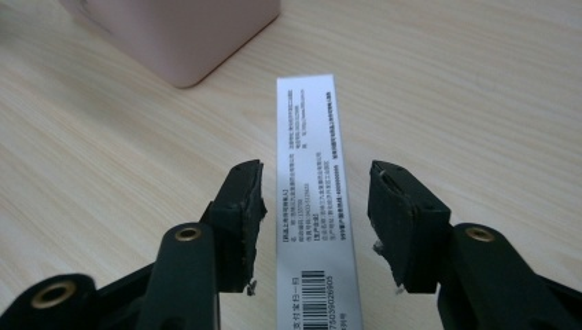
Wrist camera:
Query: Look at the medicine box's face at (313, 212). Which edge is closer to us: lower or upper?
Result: Lower
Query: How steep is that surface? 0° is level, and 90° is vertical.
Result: 0°
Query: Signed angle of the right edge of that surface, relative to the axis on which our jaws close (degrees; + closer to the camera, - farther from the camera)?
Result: 4
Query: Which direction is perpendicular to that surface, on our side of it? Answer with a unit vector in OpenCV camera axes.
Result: (-0.07, -0.47, -0.88)
